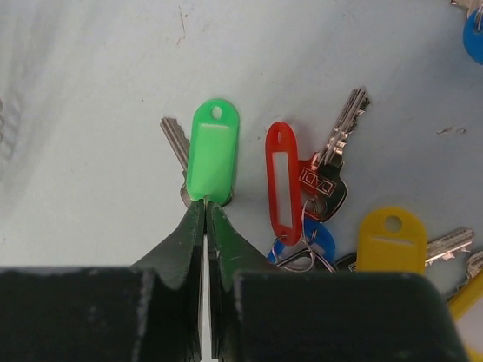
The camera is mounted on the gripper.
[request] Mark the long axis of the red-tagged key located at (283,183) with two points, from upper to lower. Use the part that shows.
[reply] (279,121) and (286,245)
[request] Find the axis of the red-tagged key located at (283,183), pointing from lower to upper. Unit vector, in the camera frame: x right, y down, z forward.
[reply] [-0.06, -0.99, -0.10]
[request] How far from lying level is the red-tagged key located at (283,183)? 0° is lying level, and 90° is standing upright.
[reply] 0°
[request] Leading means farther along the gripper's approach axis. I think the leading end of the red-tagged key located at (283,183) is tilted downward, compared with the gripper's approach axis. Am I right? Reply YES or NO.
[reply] NO
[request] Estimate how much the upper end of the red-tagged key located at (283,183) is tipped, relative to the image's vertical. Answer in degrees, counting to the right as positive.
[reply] -3
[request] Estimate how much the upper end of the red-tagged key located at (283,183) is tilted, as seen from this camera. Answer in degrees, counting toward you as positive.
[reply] 7
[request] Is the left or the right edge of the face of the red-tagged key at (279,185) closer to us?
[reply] Right
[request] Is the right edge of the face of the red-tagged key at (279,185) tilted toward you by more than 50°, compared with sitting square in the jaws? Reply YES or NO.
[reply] YES
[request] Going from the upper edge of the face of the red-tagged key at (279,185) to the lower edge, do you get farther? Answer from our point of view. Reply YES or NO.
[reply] YES
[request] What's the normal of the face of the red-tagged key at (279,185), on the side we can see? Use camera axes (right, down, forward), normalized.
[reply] [-0.86, 0.12, -0.50]
